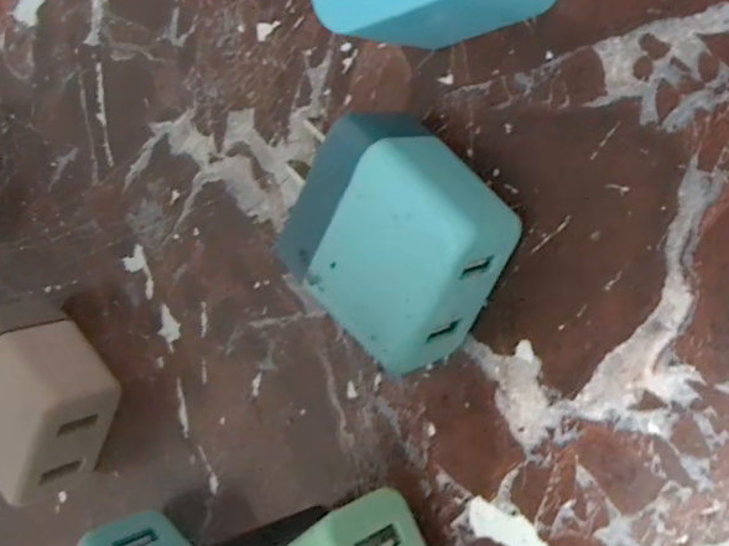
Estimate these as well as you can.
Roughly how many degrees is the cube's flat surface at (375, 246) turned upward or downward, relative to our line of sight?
9 degrees downward
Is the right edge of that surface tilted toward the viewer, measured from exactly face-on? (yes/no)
yes
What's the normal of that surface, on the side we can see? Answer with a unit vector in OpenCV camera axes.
x=-0.65, y=0.14, z=-0.75
